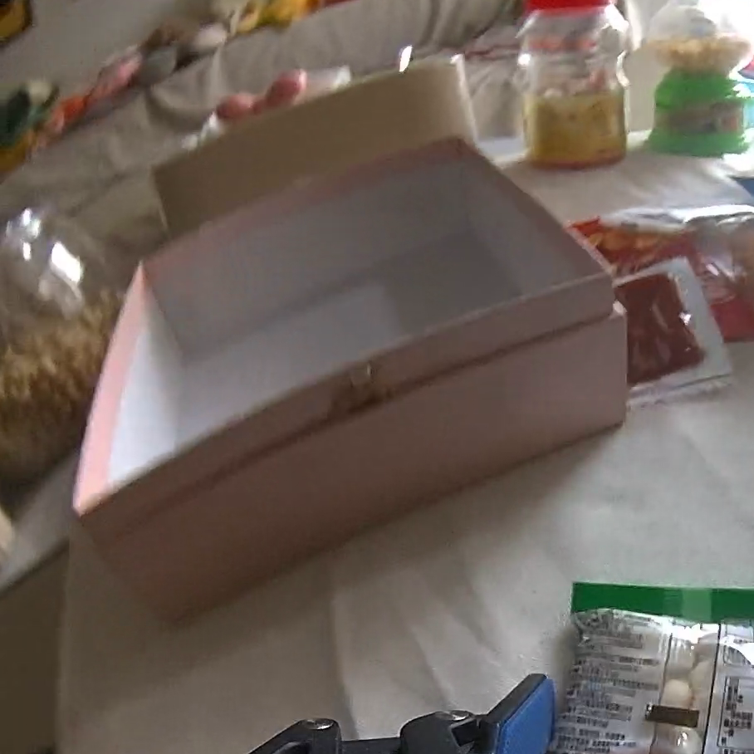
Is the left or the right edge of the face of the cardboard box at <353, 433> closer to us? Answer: The left edge
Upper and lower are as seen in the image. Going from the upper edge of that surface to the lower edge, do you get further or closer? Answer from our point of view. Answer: Further
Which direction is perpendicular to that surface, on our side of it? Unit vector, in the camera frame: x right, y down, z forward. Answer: (0.17, 0.48, -0.86)
